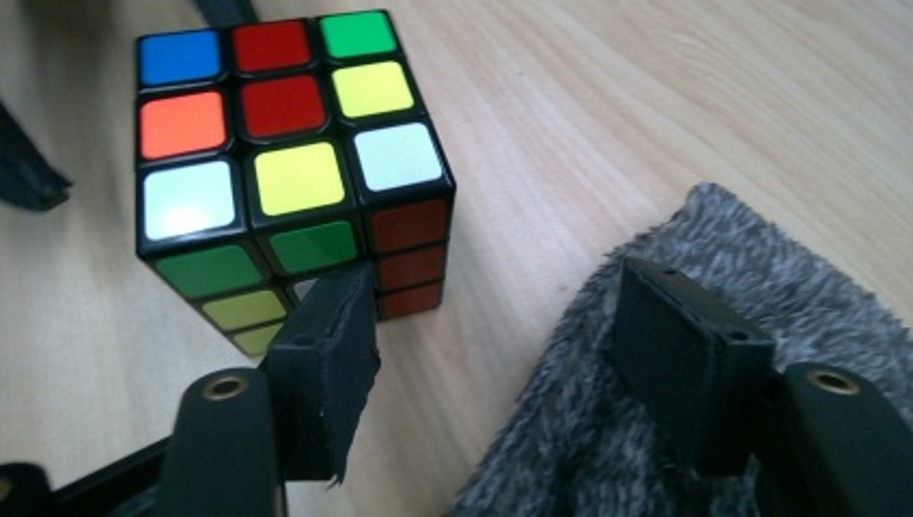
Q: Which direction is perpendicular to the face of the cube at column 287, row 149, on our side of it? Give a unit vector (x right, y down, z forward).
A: (0.11, -0.41, -0.90)
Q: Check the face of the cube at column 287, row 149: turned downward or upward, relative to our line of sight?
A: Up.
